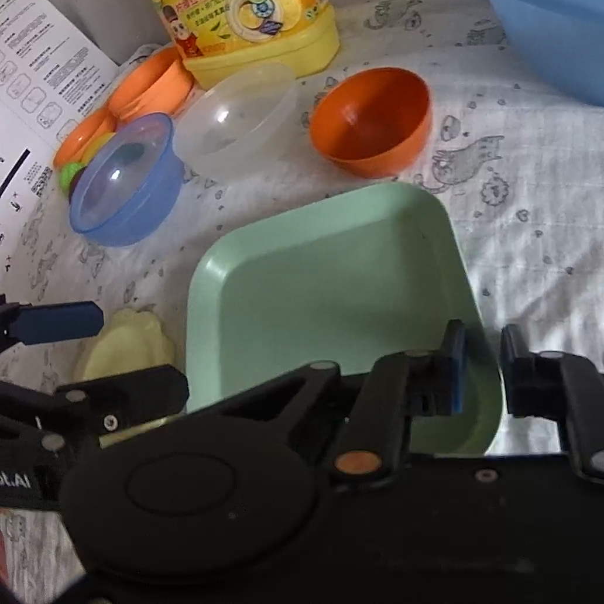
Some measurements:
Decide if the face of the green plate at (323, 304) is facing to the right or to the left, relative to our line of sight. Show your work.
Normal (right, down, forward): x=-0.47, y=-0.39, z=-0.79
Result: to the left
